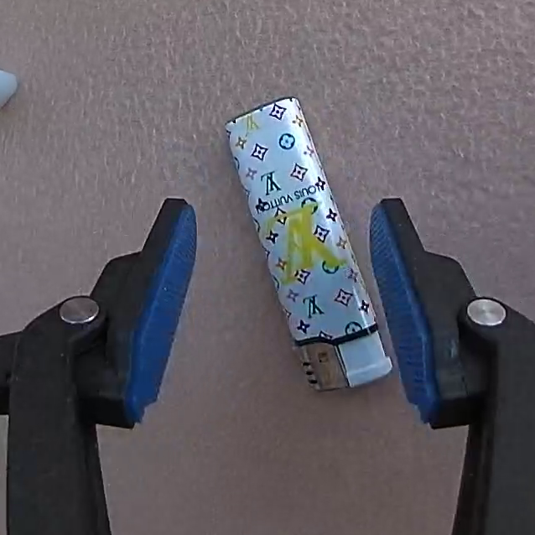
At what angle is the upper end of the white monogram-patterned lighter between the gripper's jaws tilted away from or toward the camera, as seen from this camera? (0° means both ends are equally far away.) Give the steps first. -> Ends: upper column 258, row 106; lower column 354, row 389
Axis, lower to upper (right, down, forward): (-0.31, -0.95, 0.00)
Result: Away from the camera by 1°
